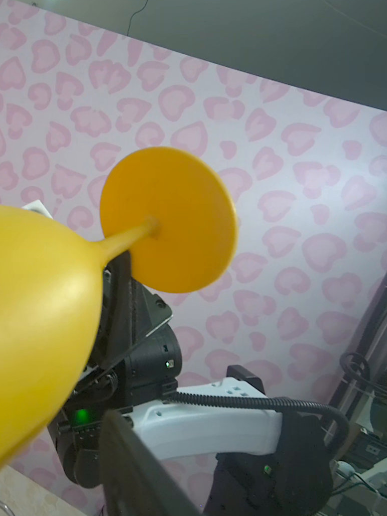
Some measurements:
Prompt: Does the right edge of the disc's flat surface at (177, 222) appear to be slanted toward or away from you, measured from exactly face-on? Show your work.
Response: Normal (right, down, forward): [-0.32, 0.20, -0.93]
Result: toward

